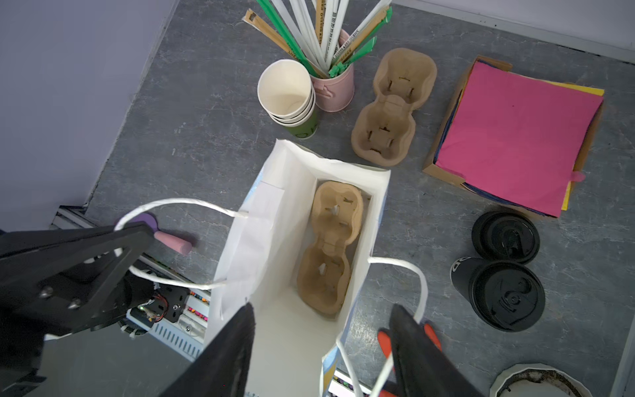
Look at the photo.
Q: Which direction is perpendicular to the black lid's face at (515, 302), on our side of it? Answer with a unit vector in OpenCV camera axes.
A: (-0.14, -0.11, -0.98)
